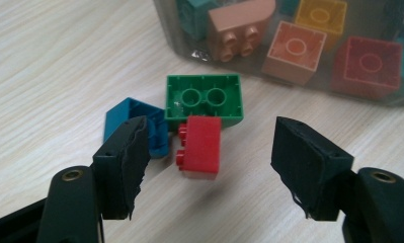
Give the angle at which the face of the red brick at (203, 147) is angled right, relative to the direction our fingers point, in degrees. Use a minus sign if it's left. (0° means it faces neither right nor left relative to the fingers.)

-2

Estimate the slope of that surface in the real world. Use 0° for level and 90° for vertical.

3 degrees

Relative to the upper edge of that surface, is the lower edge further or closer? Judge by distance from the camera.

closer

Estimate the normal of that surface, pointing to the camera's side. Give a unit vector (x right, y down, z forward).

[0.01, -0.33, -0.94]

